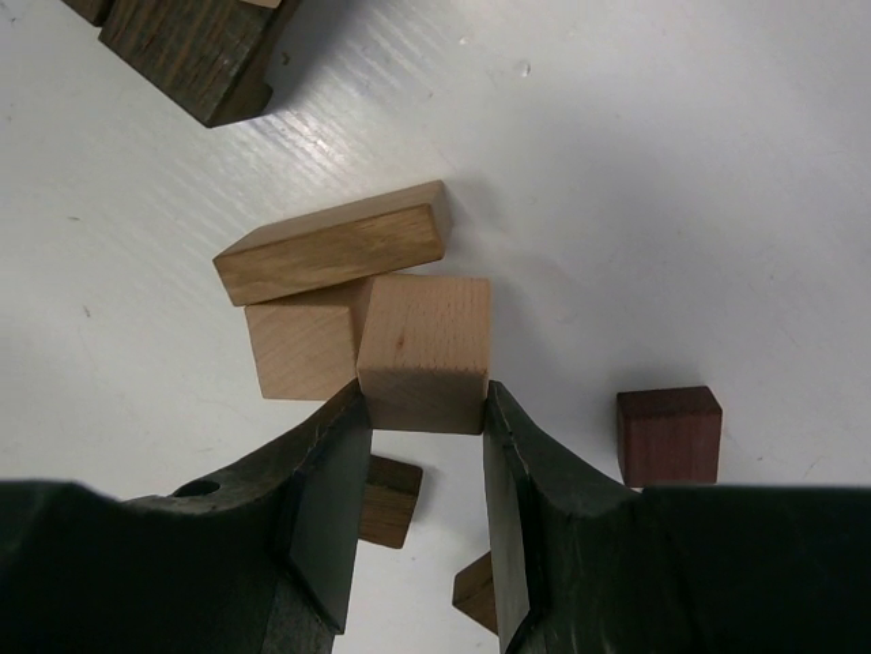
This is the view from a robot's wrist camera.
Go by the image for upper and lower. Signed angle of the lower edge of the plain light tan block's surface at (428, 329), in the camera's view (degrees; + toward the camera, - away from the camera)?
40
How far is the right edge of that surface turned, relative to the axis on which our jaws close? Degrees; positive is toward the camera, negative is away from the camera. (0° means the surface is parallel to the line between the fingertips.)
2
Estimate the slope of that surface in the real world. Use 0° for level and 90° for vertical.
67°.
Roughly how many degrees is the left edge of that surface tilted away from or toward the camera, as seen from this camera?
Away by 5°.
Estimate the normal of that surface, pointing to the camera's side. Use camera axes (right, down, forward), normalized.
(-0.06, -0.64, -0.76)
